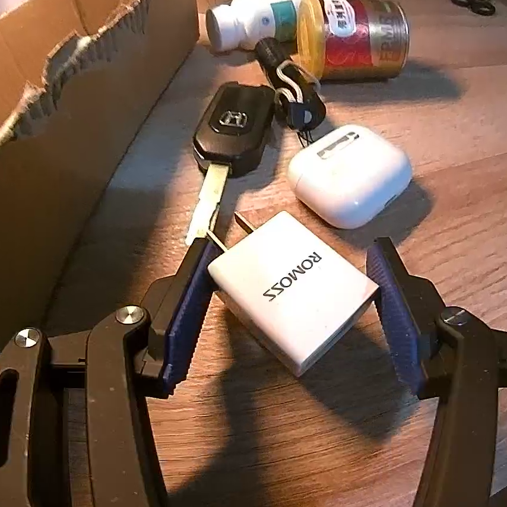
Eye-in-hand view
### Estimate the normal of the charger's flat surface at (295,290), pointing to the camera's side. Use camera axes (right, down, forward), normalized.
[-0.07, -0.46, -0.88]

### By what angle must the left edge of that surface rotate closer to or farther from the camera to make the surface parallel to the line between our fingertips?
Turn it 1 degree farther from the camera

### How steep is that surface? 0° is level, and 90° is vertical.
3 degrees

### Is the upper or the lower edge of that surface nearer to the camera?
The lower edge

